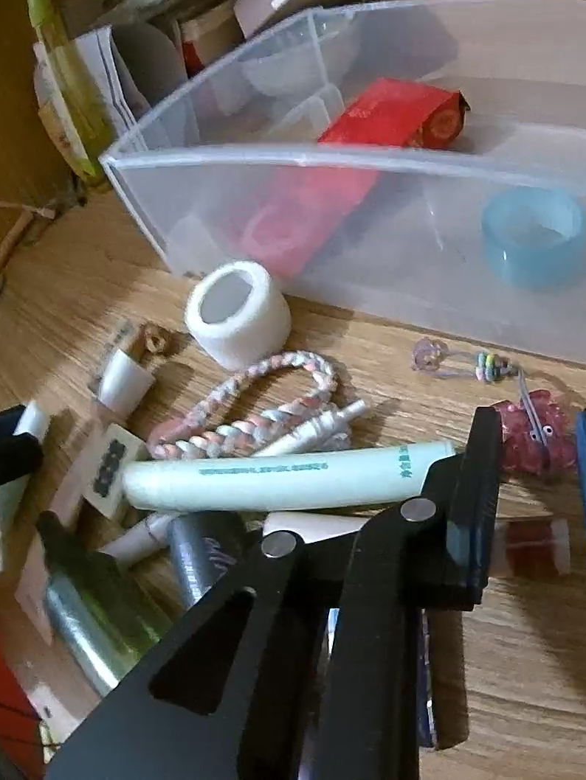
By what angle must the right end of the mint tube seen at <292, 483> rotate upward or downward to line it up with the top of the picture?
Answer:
turn it 4° down
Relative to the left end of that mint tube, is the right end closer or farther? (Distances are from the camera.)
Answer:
closer
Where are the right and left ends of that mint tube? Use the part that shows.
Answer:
<465, 463> and <123, 487>
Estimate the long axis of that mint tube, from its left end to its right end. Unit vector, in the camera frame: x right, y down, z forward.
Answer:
(0.95, -0.11, -0.29)
